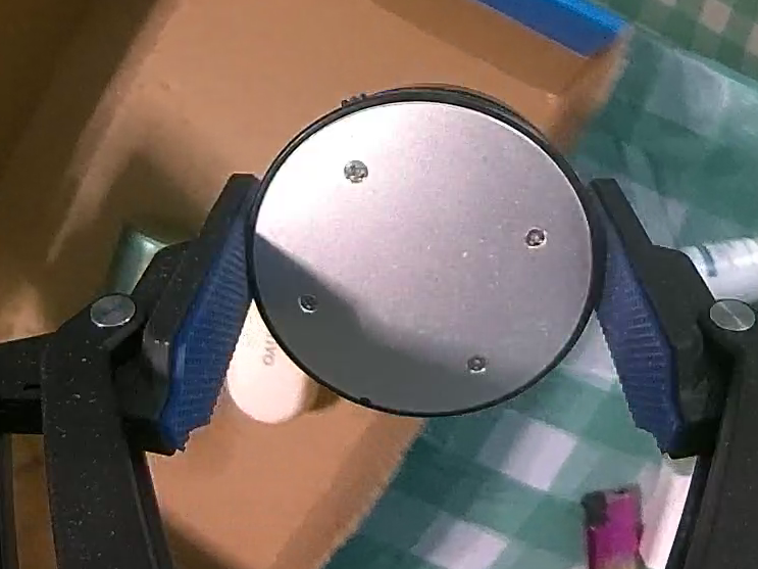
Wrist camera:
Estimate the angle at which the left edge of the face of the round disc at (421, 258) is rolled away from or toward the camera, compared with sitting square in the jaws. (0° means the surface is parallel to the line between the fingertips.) away by 4 degrees
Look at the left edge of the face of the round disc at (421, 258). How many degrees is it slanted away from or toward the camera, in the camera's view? away by 4 degrees
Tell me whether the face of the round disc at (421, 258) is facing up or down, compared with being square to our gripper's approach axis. up
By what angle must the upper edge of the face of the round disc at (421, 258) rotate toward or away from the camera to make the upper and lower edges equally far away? turn it away from the camera by 16 degrees
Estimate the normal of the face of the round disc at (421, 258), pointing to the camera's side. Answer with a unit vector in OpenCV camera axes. (-0.13, 0.31, -0.94)
